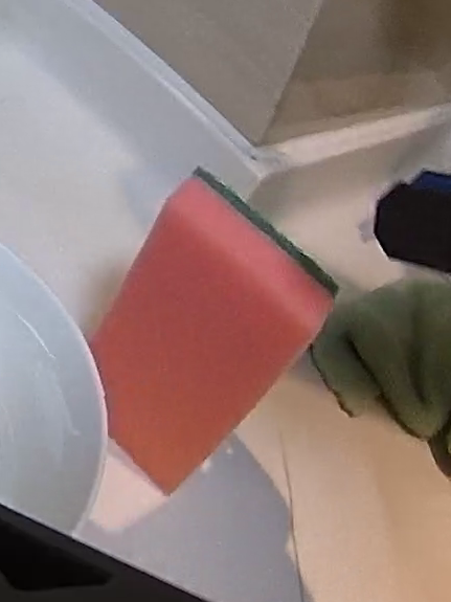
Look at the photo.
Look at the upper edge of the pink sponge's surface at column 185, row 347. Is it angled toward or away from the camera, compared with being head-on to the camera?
toward

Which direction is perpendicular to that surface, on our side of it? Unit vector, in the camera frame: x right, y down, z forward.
[-0.35, 0.45, -0.82]

